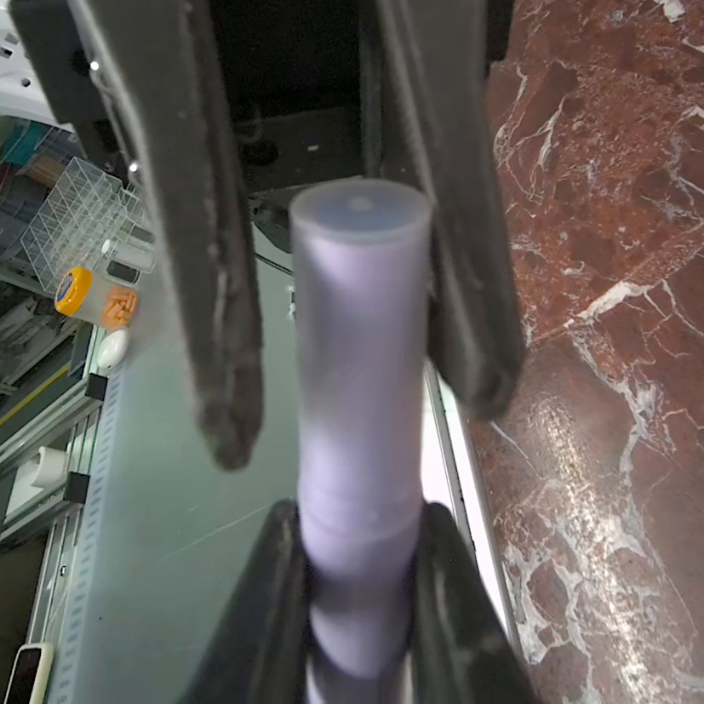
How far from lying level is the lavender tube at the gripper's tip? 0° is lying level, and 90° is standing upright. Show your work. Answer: Ends: upper (366, 179); lower (355, 700)
Axis, lower to upper (right, down, forward): x=0.01, y=-0.86, z=-0.52
Up: x=-0.67, y=-0.30, z=-0.68
Result: 36 degrees
